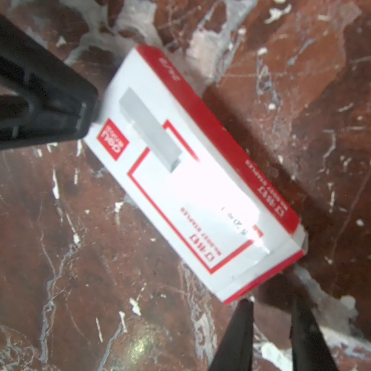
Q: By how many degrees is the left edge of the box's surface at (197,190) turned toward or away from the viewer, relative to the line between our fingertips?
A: Away by 18 degrees
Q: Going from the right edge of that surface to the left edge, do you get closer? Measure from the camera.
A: No
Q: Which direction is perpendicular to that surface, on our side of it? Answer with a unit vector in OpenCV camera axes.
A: x=-0.55, y=0.37, z=-0.75
